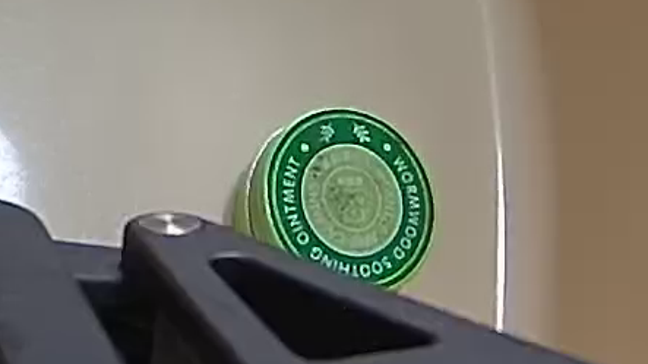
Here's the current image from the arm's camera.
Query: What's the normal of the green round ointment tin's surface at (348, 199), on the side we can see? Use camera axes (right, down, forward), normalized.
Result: (0.46, -0.34, -0.82)
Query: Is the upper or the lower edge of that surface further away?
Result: the upper edge
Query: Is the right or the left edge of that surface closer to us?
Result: the left edge
